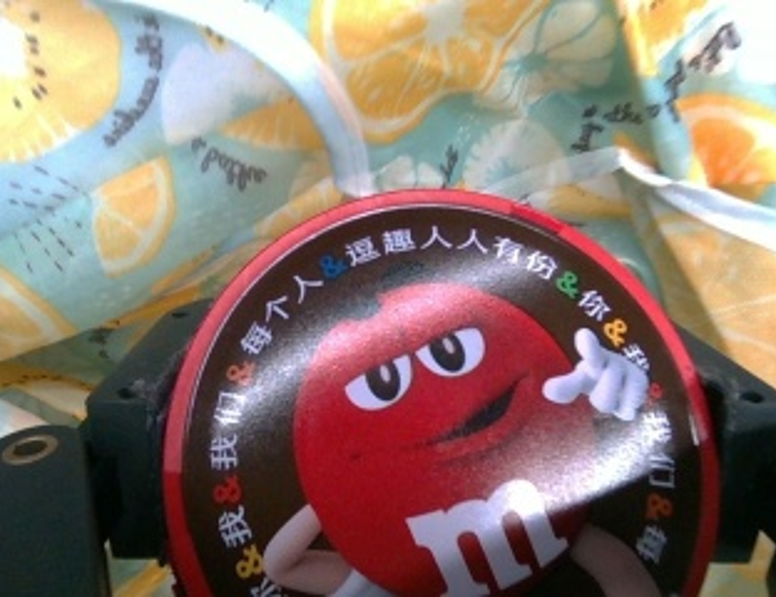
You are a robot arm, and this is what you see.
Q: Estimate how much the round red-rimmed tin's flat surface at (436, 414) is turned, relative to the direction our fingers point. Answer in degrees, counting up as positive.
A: 28
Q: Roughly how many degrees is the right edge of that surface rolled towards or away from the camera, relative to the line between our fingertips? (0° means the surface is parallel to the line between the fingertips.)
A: away from the camera by 2°
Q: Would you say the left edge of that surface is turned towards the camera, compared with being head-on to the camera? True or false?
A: true
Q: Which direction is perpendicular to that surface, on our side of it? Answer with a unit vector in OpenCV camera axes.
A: (0.09, -0.18, -0.98)
